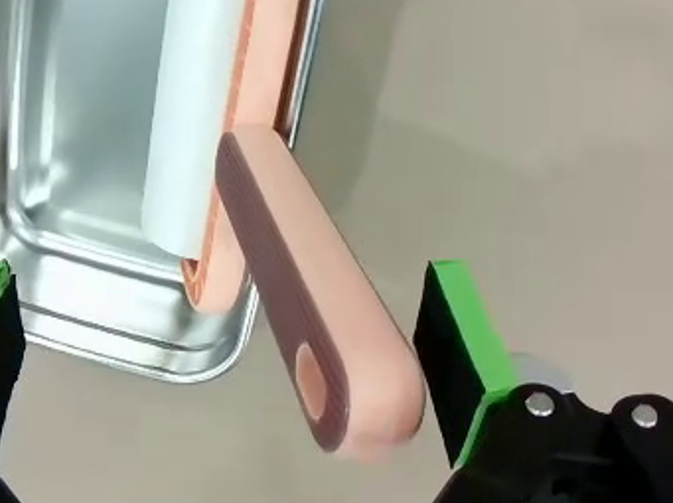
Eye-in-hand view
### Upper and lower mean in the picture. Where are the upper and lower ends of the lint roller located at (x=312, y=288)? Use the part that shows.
(x=236, y=127) and (x=388, y=448)

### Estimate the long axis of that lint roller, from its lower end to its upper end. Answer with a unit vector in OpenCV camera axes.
[-0.31, -0.56, 0.77]

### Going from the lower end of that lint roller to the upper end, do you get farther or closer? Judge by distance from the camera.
Farther.

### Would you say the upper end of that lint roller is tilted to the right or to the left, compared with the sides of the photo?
Left.

